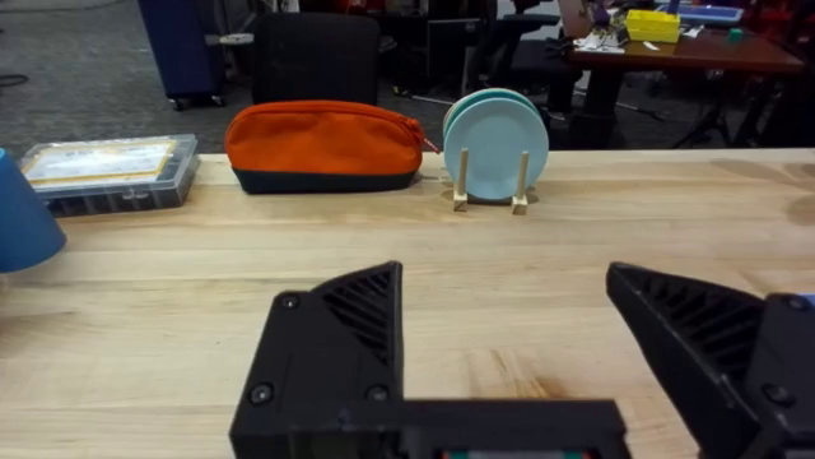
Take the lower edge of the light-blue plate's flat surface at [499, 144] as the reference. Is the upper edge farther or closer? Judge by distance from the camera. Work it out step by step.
Normal (right, down, forward): [-0.09, 0.45, -0.89]
Result: Closer.

